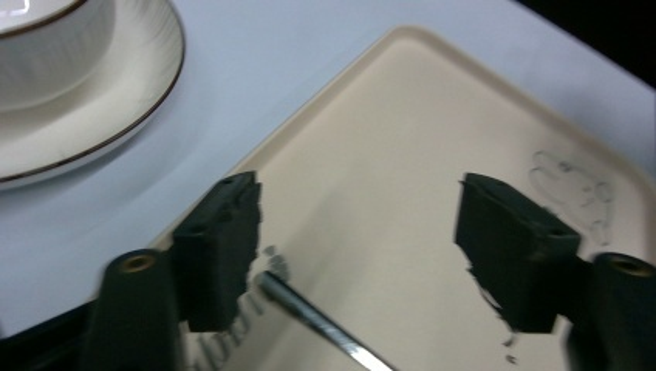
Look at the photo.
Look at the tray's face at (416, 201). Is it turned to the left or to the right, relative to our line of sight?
to the right
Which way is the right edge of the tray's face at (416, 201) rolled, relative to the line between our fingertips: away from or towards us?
away from us
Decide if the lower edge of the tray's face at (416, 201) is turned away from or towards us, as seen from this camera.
towards us
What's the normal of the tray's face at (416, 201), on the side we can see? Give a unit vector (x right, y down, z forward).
x=0.28, y=-0.50, z=-0.82
